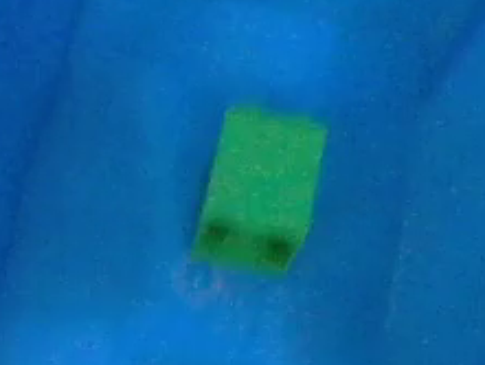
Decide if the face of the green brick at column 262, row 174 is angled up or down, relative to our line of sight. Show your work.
Normal (right, down, forward): x=0.16, y=-0.47, z=-0.87
Result: Up

